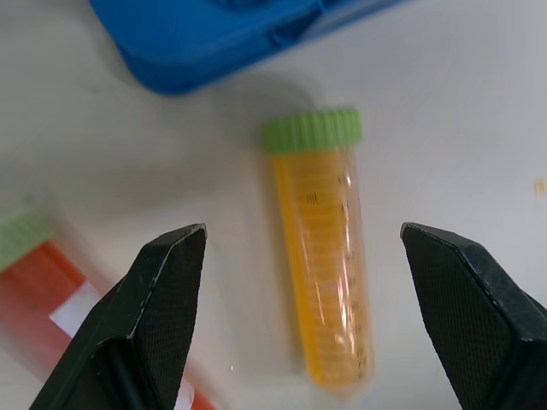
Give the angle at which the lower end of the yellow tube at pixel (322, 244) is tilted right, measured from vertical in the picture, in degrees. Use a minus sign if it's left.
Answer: 7
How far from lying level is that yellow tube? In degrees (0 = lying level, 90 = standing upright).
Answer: 3°.
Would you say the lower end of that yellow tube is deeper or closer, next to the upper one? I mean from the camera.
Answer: Deeper.
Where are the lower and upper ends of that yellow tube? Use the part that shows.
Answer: (339, 387) and (305, 113)
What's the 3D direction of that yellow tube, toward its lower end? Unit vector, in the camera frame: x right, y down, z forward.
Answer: x=0.15, y=0.96, z=0.25
